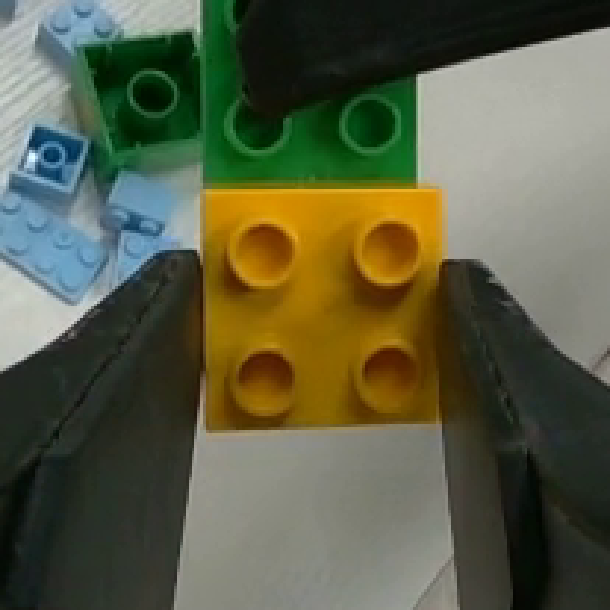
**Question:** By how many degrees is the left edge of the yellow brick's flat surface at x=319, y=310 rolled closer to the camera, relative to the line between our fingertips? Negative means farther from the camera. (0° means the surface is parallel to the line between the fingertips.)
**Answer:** 8

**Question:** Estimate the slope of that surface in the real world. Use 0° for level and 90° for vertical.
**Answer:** 25 degrees

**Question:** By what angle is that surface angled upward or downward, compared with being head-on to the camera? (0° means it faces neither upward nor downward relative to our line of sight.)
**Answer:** downward by 7 degrees

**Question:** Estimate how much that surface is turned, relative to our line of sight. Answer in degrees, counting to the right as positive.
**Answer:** 5

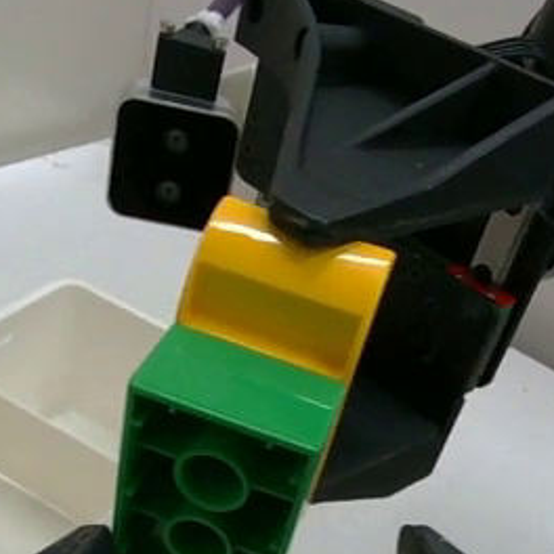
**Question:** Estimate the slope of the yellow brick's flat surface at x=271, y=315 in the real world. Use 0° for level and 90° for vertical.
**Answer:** 80 degrees

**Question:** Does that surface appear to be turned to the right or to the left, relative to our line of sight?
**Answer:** to the left

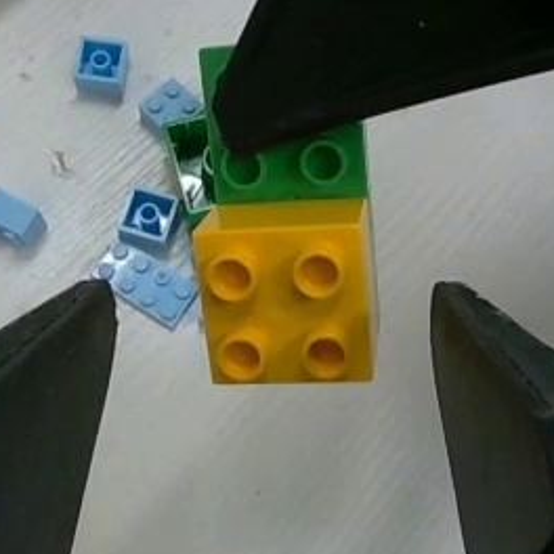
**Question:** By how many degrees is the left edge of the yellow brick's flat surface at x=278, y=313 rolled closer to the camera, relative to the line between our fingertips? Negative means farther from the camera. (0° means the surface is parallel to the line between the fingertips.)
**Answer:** -6

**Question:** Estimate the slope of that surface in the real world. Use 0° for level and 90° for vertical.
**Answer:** 31 degrees

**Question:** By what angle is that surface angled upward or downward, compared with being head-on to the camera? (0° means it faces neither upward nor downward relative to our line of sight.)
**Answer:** downward by 17 degrees

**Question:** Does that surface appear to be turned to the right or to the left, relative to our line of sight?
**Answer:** to the left

